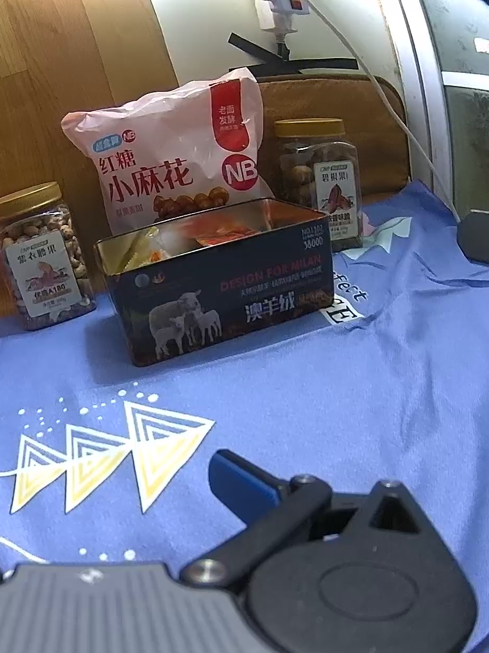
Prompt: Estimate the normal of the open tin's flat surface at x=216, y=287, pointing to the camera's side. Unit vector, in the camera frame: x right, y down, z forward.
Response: [0.41, 0.40, -0.82]

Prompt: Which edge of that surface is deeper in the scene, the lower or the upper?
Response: lower

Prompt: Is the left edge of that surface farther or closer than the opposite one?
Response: closer

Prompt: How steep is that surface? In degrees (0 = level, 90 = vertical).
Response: 86°

